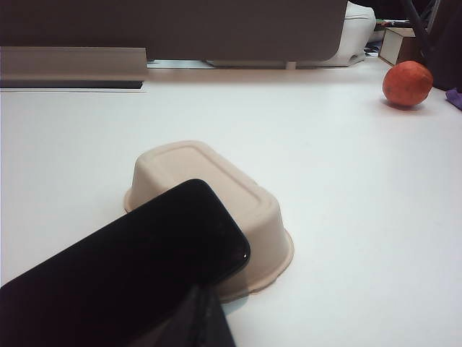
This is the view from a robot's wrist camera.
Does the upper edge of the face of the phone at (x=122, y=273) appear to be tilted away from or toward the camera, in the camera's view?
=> Away from the camera.
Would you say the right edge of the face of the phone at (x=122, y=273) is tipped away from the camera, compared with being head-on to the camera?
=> No.
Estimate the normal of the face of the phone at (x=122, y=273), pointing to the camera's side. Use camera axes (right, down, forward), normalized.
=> [-0.08, -0.55, -0.83]
